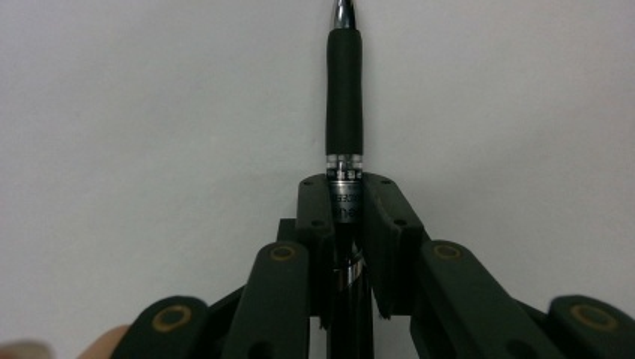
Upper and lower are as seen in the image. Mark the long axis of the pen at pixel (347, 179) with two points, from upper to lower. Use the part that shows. (340, 0) and (355, 358)
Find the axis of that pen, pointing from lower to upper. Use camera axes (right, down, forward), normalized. [-0.04, -1.00, -0.02]
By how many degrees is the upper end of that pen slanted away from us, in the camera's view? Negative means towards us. -2
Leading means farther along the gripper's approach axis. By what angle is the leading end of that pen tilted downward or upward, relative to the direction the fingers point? Up by 74 degrees.
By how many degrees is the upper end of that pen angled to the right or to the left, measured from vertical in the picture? Left by 2 degrees.
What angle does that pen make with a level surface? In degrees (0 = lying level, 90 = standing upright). 1 degree.
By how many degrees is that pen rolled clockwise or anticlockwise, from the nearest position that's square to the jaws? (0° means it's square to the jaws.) Anticlockwise by 3 degrees.
